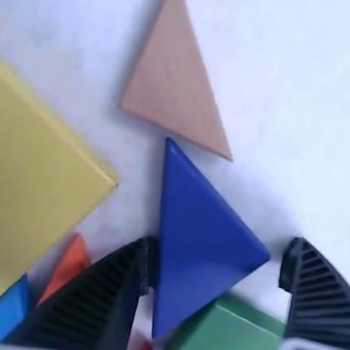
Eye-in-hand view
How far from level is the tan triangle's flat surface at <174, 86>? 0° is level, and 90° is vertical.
2 degrees
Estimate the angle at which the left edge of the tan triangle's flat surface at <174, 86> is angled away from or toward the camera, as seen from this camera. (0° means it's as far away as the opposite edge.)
2 degrees toward the camera
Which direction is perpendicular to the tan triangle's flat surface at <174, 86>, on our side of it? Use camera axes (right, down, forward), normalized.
[0.03, 0.28, -0.96]
